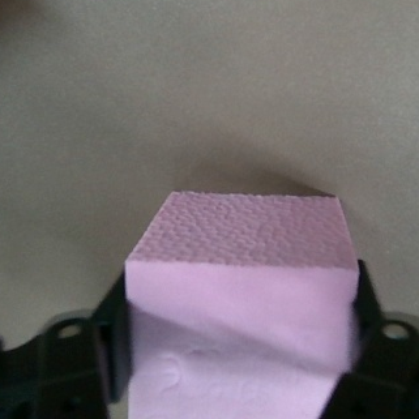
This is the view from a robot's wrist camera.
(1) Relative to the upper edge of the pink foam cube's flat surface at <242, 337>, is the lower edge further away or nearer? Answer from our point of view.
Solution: further away
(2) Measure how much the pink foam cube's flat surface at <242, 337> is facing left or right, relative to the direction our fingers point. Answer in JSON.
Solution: {"direction": "right", "degrees": 2}
